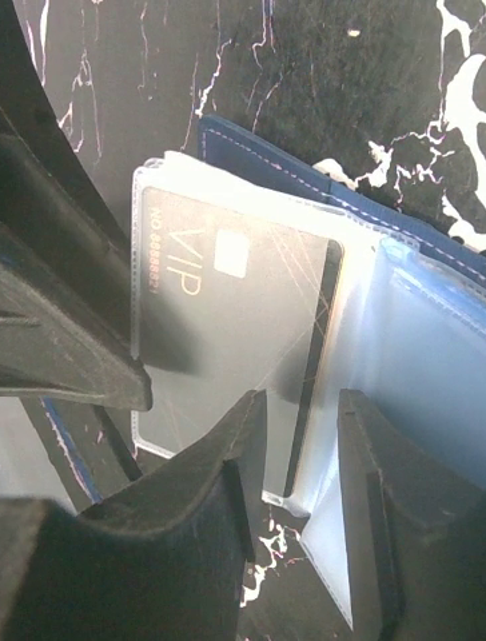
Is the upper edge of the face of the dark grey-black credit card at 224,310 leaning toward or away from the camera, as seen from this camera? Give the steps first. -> Normal (right, down, forward): x=-0.33, y=0.46, z=-0.82
Result: Toward the camera
